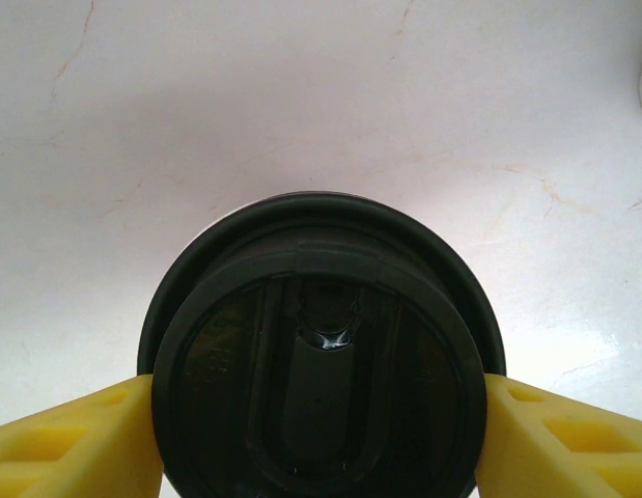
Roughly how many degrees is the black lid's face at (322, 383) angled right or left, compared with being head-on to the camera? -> 0 degrees
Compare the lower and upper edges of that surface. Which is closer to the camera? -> the upper edge
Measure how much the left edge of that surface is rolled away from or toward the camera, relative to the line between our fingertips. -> 0 degrees
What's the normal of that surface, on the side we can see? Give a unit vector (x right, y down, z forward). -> (0.01, 0.10, -1.00)
